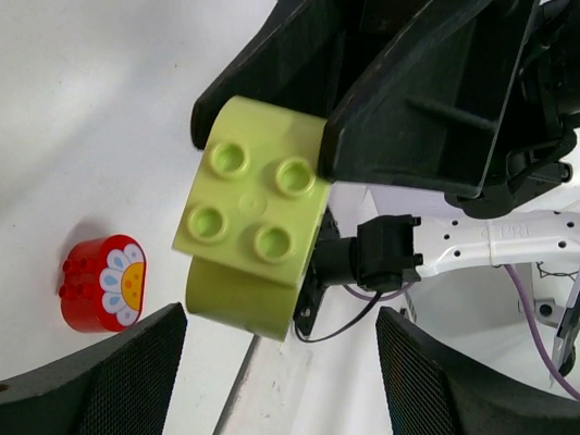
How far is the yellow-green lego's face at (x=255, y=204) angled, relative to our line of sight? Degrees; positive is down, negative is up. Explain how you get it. Normal (right, down, forward): [-0.10, -0.10, -0.99]
Result: -8
